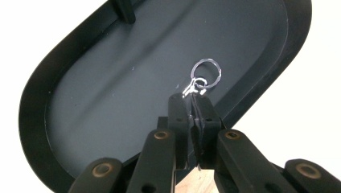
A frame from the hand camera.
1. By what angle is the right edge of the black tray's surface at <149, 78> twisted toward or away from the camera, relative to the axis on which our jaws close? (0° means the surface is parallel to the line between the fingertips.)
Away from the camera by 3°
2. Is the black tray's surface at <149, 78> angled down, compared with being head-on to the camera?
No
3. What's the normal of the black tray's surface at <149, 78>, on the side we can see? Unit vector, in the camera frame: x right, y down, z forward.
(0.06, -0.11, -0.99)
